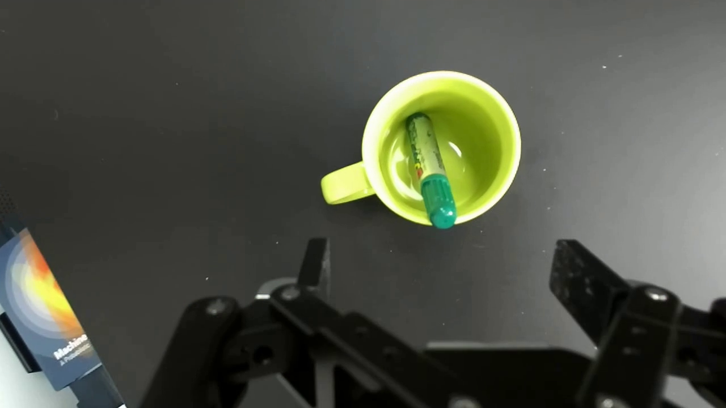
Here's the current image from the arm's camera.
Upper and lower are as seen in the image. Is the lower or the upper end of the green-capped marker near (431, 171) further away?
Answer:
Upper.
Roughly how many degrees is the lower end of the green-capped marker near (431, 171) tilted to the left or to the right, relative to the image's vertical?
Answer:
14° right.
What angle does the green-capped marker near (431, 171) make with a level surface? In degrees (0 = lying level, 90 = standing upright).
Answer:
52°.
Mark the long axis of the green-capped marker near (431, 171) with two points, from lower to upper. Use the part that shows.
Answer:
(445, 228) and (416, 113)
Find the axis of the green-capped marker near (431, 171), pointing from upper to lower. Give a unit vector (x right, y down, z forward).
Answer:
[0.01, 0.62, -0.79]
